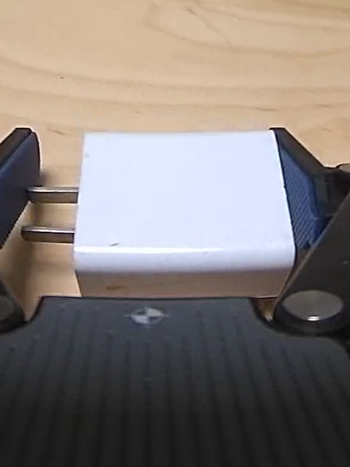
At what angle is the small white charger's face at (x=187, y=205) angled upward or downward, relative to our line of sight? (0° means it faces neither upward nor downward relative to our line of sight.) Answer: up by 35 degrees
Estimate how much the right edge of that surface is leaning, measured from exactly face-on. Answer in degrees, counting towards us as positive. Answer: 3
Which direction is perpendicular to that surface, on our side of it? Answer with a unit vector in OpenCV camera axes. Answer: (-0.06, -0.54, -0.84)
